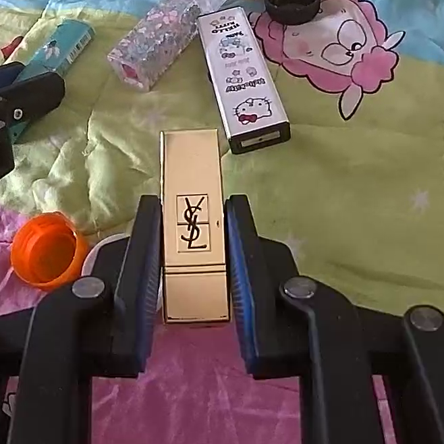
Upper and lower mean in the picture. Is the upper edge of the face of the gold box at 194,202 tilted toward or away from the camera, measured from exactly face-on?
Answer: away
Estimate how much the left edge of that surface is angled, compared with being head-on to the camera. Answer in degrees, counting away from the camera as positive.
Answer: 5
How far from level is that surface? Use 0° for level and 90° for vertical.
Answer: 7 degrees
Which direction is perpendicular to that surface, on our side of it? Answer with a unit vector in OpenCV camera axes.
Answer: x=-0.03, y=-0.37, z=-0.93
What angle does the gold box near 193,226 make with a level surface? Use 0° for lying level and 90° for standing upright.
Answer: 2 degrees
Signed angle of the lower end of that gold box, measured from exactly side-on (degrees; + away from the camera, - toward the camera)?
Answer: -20
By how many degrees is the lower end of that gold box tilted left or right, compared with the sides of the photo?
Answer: right by 1 degree
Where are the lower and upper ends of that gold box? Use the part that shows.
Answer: 194,323 and 192,129
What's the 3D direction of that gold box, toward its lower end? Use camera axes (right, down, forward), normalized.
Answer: x=0.04, y=0.94, z=-0.34
